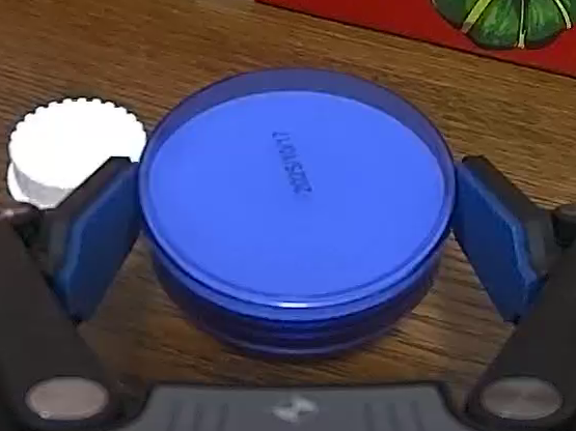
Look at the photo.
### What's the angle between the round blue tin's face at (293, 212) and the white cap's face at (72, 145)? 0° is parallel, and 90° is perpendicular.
9 deg

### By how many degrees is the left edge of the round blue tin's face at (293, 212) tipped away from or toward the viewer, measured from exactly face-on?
toward the viewer by 4 deg

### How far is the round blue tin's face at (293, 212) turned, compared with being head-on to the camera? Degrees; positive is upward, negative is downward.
37

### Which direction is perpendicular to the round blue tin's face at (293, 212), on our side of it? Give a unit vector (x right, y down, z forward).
[0.05, -0.60, -0.80]

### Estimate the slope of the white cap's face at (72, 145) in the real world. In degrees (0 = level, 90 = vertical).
1 deg

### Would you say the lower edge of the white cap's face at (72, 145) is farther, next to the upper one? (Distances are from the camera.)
no

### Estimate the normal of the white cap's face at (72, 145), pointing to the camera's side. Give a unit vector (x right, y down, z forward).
[0.05, -0.72, -0.70]

